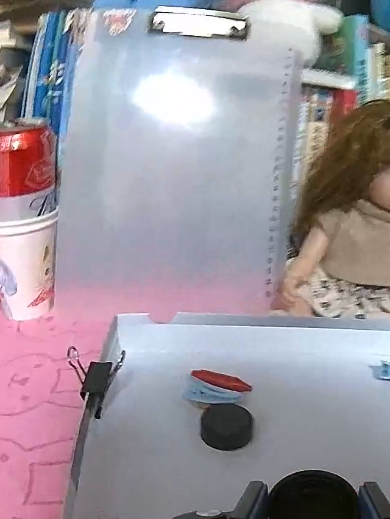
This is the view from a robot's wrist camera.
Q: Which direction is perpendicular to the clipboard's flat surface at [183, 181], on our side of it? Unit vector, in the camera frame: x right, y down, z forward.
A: x=0.04, y=-0.01, z=-1.00
